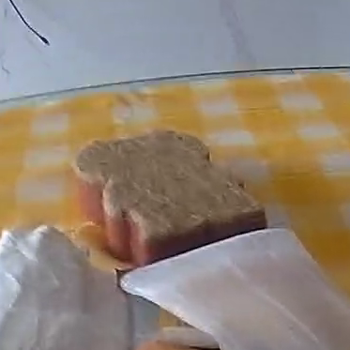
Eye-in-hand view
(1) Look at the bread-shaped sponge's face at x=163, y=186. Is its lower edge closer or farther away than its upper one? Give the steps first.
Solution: Normal (right, down, forward): (-0.05, -0.89, -0.46)
Result: closer
